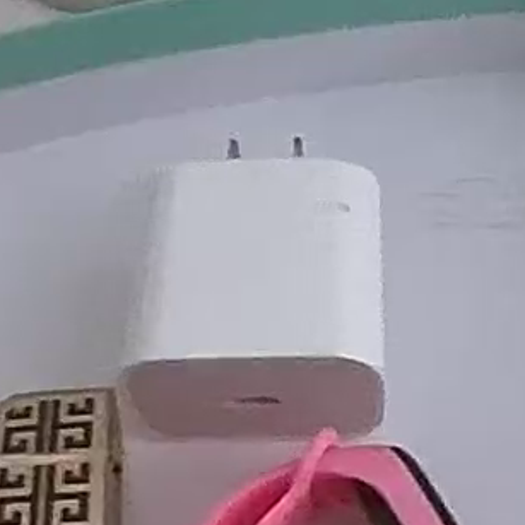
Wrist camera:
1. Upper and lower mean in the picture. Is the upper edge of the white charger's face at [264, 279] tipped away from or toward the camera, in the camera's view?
away
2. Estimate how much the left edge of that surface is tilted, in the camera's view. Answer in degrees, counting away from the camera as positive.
5
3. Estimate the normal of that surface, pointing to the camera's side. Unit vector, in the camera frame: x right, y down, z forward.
[-0.07, -0.60, -0.80]
